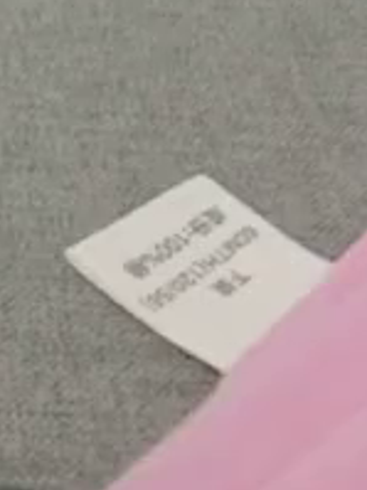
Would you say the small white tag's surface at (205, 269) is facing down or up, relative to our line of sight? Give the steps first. Normal (right, down, forward): x=0.20, y=-0.74, z=-0.64
Result: Up
